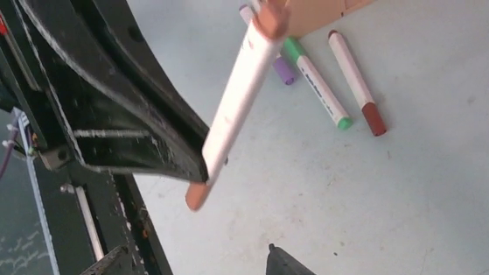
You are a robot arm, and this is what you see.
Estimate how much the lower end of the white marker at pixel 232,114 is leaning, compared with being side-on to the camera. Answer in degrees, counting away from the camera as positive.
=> 46
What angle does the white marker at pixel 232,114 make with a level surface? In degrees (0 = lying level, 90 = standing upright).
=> 48 degrees
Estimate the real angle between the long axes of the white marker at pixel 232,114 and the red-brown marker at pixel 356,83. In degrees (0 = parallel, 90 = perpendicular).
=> 84 degrees
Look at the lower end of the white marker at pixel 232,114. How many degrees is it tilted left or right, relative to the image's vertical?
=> 21 degrees left
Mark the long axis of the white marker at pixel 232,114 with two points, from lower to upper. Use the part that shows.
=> 195,211 and 274,3
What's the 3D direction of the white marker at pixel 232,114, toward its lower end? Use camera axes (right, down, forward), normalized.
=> (-0.29, 0.65, 0.70)
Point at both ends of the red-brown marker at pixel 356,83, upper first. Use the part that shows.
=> 331,31 and 381,134
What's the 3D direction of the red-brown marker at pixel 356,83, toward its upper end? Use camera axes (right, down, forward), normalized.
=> (-0.28, -0.82, 0.49)
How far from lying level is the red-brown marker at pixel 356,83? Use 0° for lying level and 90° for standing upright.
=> 0 degrees
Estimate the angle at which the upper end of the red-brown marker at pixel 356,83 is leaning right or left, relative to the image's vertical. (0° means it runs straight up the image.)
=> 26 degrees left
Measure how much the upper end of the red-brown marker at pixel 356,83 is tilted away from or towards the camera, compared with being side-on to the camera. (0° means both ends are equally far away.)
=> 31 degrees away
